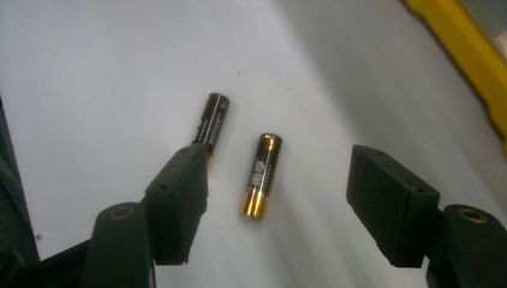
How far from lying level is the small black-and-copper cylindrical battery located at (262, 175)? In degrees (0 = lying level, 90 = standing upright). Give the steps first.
Ends: lower (252, 218); upper (271, 134)
Axis, upper to lower (right, down, forward): (-0.23, 0.94, -0.23)
Up: (0.06, -0.28, -0.96)
Result: 3°
